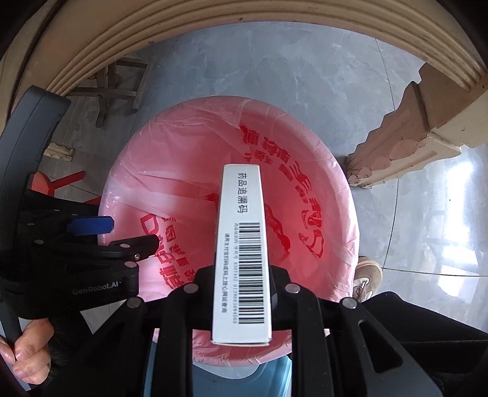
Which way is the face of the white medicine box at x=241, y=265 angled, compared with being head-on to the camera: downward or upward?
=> up
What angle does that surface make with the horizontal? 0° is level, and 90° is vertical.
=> 37°
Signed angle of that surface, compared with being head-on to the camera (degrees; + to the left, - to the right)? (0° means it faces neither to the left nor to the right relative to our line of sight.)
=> -2
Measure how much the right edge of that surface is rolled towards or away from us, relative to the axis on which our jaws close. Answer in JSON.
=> {"direction": "away", "degrees": 1}
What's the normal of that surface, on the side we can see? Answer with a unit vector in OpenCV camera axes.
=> x=0.04, y=-0.65, z=-0.76
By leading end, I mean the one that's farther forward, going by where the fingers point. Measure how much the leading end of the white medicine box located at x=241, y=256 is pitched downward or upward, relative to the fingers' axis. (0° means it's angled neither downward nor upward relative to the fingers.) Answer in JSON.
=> {"direction": "up", "degrees": 37}
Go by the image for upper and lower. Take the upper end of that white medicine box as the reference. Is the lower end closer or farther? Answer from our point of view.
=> closer
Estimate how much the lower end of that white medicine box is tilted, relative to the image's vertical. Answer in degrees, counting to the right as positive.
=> 1
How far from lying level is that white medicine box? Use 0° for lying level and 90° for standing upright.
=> 33°
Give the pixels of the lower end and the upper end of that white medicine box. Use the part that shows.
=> x=243, y=347 and x=240, y=163
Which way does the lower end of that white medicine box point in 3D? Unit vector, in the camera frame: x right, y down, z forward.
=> x=0.02, y=0.76, z=-0.65
